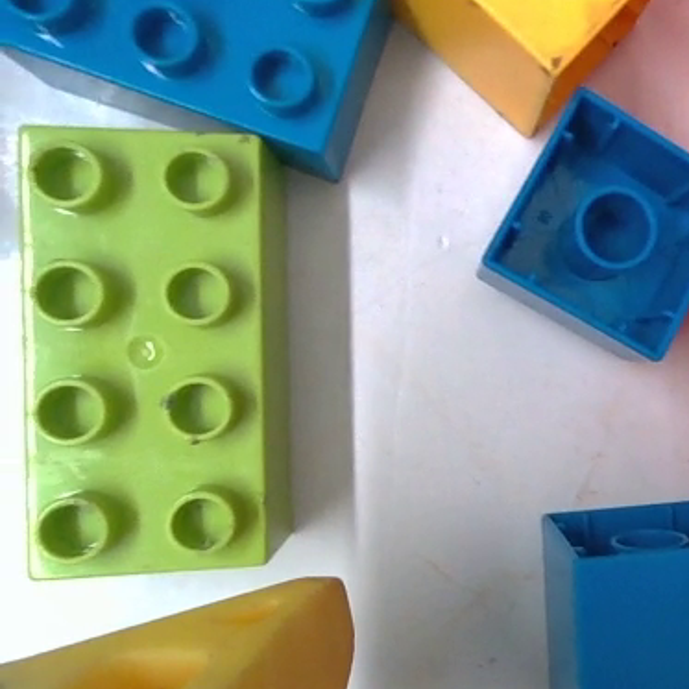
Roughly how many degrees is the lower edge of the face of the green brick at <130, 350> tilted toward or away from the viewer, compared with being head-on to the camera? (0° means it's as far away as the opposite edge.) 1 degree toward the viewer
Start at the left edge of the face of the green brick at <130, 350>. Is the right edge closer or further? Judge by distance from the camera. Closer
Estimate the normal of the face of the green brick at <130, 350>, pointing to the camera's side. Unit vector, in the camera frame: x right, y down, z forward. (-0.08, -0.02, -1.00)
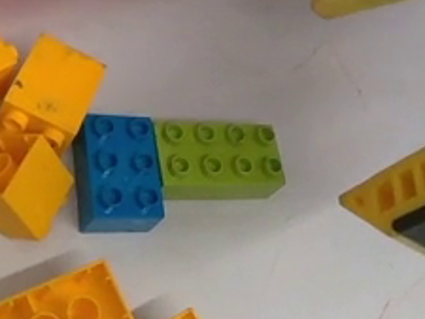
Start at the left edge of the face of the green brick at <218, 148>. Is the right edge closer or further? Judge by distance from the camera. Further
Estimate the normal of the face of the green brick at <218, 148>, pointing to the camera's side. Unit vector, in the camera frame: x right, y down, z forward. (0.41, -0.43, -0.80)
